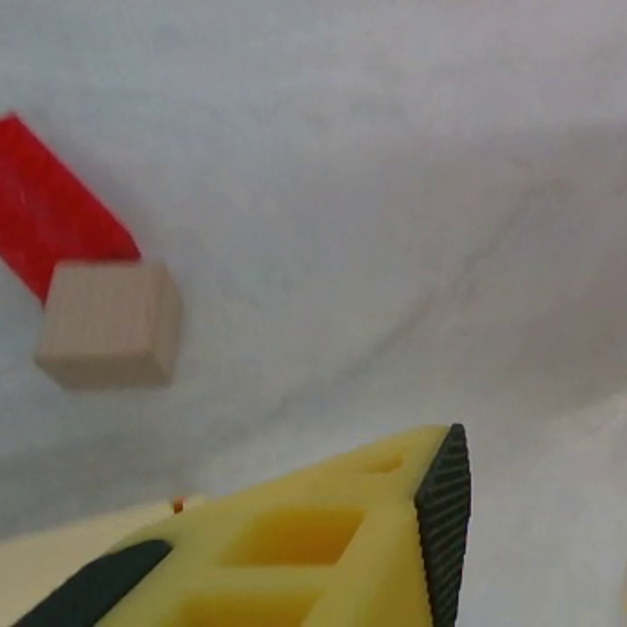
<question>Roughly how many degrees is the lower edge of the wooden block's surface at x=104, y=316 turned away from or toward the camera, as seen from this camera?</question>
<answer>21° toward</answer>
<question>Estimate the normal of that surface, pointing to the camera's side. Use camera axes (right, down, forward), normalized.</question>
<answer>x=-0.01, y=-0.34, z=-0.94</answer>
